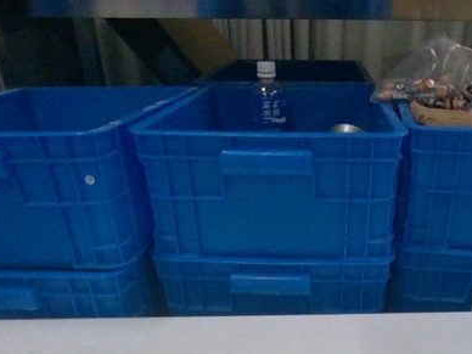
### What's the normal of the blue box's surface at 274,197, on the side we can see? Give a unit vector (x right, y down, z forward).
(-0.16, 0.32, -0.93)

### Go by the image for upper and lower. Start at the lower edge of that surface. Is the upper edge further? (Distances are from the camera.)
no

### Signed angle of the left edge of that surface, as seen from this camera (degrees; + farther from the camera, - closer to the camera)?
6

